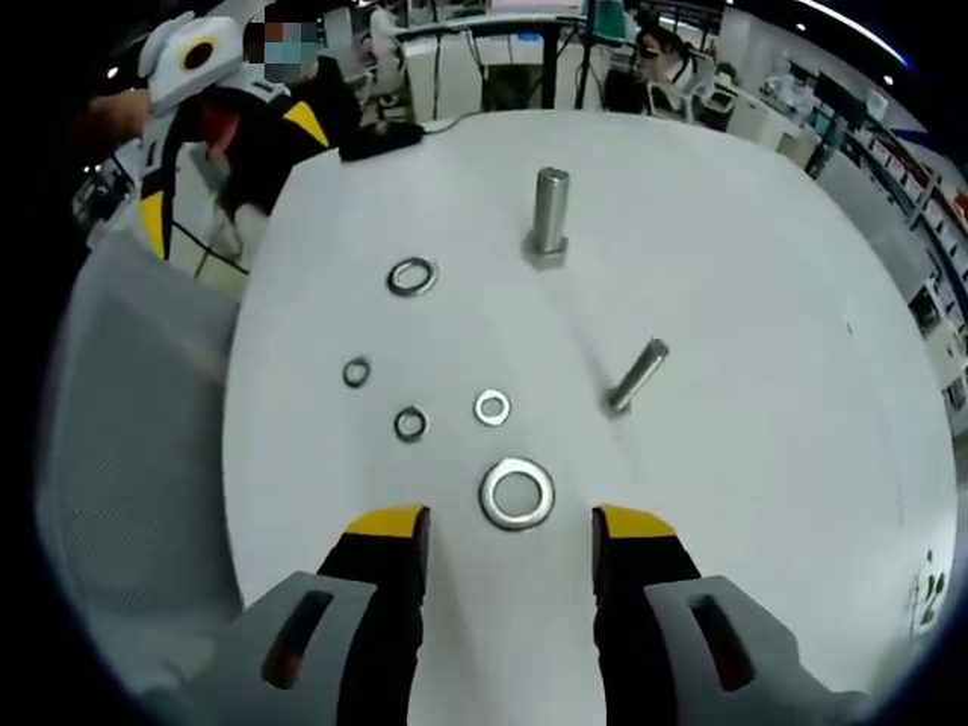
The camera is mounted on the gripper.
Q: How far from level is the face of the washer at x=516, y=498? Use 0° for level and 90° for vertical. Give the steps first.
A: Normal (right, down, forward): x=-0.05, y=-0.46, z=-0.88
Up: x=-0.06, y=-0.47, z=-0.88
Result: 0 degrees
